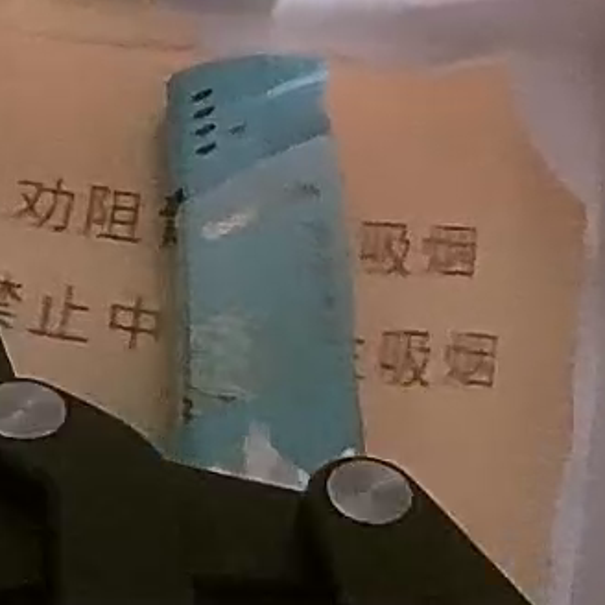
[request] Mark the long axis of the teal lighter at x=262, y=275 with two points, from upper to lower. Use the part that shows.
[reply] x=252, y=56 and x=258, y=493
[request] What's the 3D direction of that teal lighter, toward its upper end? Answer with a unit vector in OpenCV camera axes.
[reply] [-0.06, -0.96, 0.26]
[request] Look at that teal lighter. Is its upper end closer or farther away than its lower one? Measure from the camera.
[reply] farther away
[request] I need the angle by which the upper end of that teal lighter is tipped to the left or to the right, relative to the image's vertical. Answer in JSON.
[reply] {"direction": "left", "degrees": 1}
